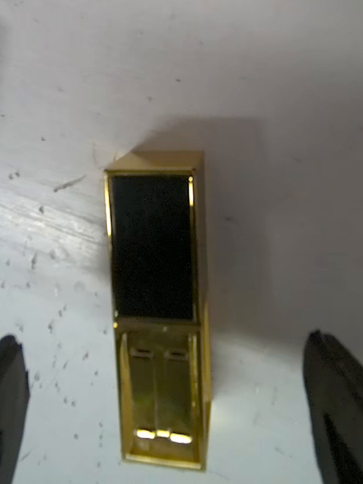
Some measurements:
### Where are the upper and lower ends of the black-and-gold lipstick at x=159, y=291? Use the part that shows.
x=149, y=151 and x=172, y=471

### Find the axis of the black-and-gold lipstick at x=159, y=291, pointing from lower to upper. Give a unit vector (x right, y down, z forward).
[-0.06, -0.91, -0.41]

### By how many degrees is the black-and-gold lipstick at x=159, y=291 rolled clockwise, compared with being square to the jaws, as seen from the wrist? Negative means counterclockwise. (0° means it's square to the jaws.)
-4

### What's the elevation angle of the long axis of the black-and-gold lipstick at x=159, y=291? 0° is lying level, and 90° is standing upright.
2°.

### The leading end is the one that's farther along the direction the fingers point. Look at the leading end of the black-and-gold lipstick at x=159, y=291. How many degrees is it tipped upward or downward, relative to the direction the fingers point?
Upward by 73°.

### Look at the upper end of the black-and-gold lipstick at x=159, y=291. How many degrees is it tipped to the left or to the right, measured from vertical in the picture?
To the left by 4°.

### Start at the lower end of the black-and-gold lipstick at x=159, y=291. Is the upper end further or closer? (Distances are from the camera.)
Closer.

